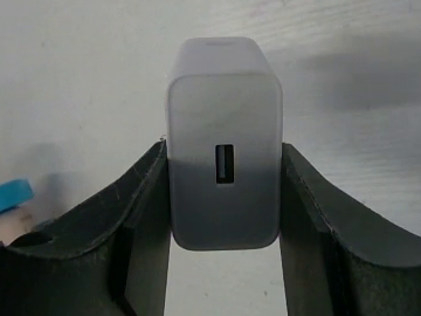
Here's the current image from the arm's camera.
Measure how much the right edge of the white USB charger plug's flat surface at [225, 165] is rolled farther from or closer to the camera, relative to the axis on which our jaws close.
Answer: 2° farther from the camera
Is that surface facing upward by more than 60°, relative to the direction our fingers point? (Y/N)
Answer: N
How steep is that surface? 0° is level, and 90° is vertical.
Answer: 40°
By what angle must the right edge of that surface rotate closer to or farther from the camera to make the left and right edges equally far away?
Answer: turn it 2° closer to the camera
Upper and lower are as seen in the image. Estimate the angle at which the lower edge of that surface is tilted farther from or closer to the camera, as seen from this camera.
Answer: 21° farther from the camera
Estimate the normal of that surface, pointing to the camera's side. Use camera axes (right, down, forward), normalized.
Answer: (0.00, 0.34, -0.94)
